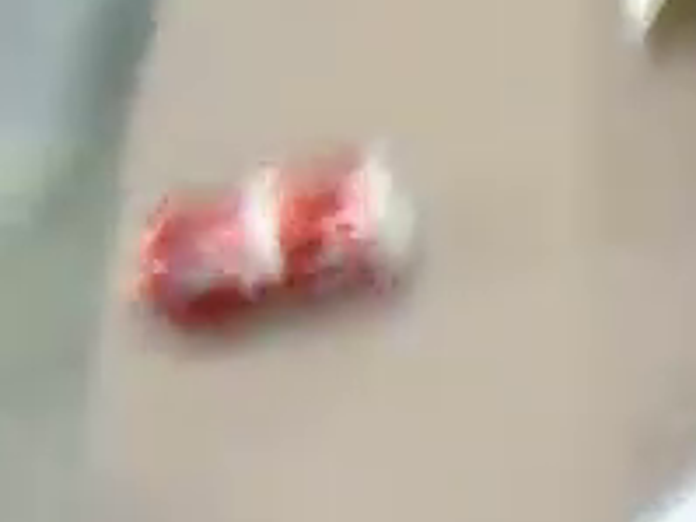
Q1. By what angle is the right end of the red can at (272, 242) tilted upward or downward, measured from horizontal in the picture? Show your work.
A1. Ends: right (410, 210); left (135, 277)
Result: up by 14 deg

